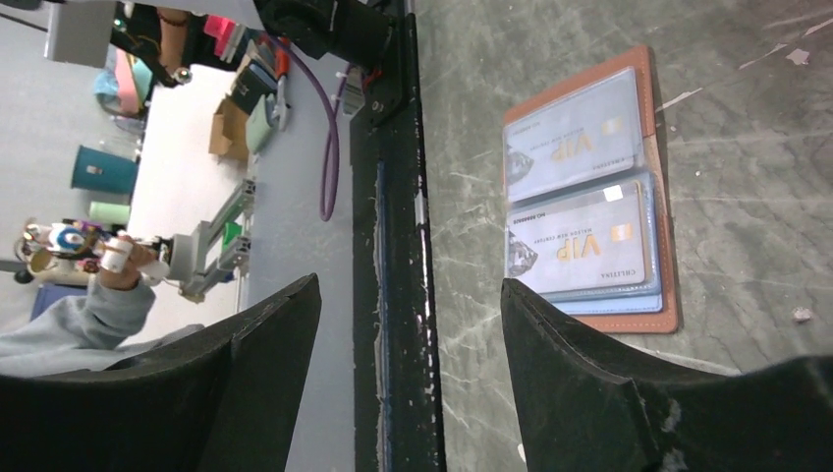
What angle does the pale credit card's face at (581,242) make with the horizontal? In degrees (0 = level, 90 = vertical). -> 2°
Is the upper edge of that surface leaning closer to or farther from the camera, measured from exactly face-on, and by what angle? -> Farther from the camera by 14°
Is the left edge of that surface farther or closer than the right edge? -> Farther
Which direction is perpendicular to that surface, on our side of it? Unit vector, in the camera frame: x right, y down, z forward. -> (-0.78, -0.22, -0.58)
